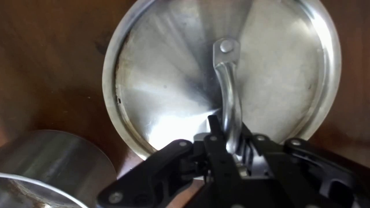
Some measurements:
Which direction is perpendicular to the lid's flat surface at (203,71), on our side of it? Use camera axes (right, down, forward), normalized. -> x=-0.01, y=0.30, z=-0.95
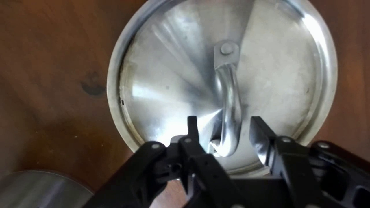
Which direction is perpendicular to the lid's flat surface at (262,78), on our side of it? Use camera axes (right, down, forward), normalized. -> x=-0.02, y=0.42, z=-0.91
